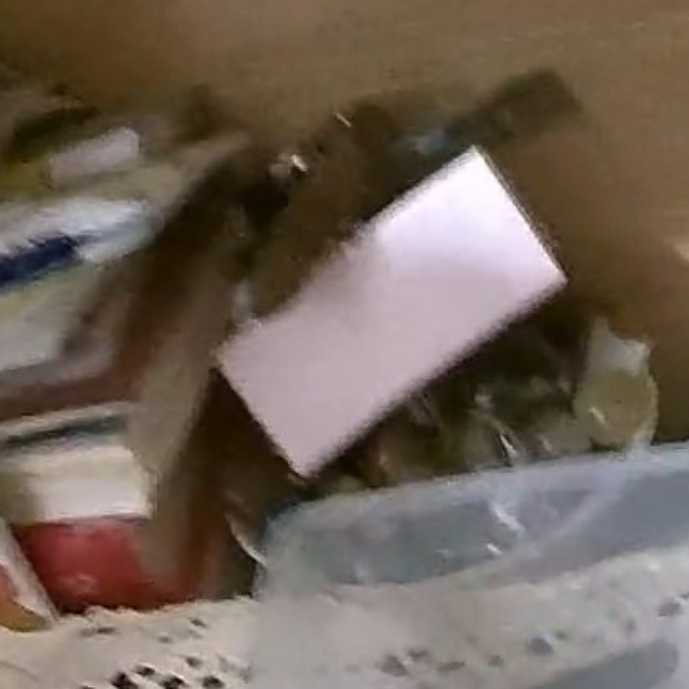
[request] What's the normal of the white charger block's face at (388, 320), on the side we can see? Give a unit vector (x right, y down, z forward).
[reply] [-0.13, 0.24, -0.96]
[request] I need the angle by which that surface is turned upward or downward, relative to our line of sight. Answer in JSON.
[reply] {"direction": "down", "degrees": 12}
